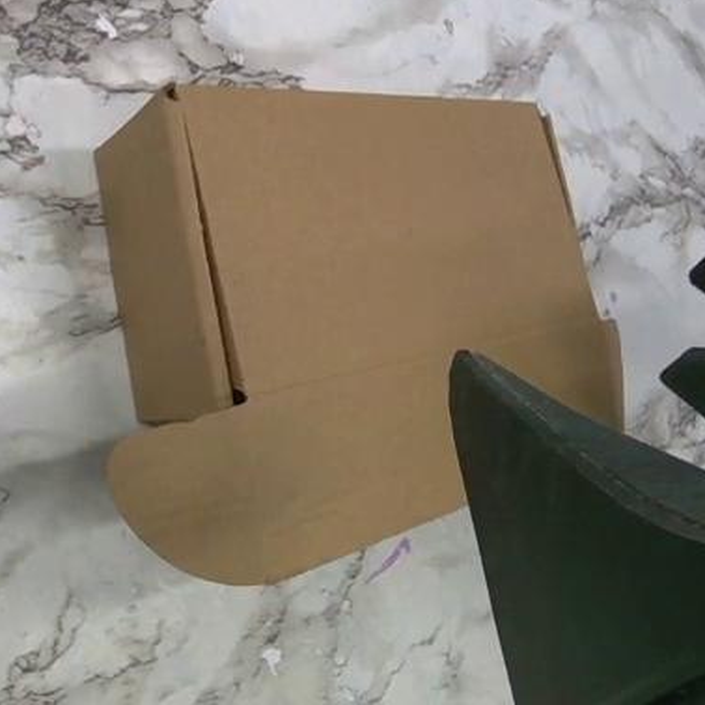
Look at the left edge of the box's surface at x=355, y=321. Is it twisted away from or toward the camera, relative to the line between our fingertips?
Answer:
Toward the camera.
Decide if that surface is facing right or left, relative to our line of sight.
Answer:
Right.
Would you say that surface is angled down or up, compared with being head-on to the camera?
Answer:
Up.
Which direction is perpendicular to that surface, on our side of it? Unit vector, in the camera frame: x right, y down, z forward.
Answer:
(0.64, -0.14, -0.75)
